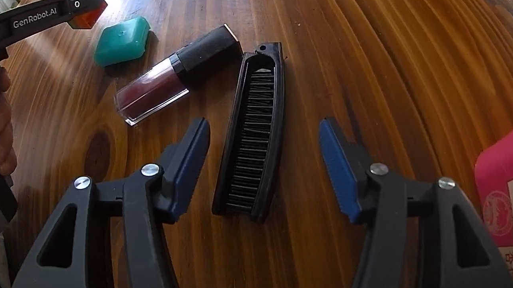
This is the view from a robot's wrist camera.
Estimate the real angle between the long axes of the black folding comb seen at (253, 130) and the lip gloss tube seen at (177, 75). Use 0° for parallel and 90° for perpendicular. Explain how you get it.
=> Ends: lower (239, 219); upper (267, 40)
Axis, upper to lower (right, down, forward): x=-0.14, y=0.94, z=-0.30
Other ends: right (236, 37); left (119, 114)
Other axis, left to right: x=0.83, y=-0.56, z=-0.05
Result: 51°
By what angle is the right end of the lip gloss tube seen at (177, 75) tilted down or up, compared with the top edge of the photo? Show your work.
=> Ends: right (236, 37); left (119, 114)
Result: 34° up
